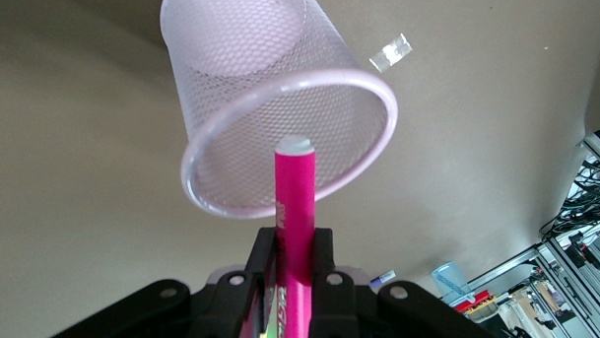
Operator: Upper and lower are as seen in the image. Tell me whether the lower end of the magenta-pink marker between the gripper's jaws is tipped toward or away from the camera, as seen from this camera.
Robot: away from the camera
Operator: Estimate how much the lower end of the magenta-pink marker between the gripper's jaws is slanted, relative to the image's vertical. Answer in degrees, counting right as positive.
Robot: 0
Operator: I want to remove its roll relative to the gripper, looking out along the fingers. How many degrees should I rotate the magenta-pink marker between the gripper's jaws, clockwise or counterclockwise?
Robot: turn it counterclockwise by 2°
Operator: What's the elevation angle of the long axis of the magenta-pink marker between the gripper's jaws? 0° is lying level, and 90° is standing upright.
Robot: 36°
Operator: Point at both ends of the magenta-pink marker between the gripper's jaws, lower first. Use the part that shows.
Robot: (294, 337) and (294, 135)
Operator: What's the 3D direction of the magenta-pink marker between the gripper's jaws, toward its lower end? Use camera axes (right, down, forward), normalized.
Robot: [0.00, 0.93, 0.36]
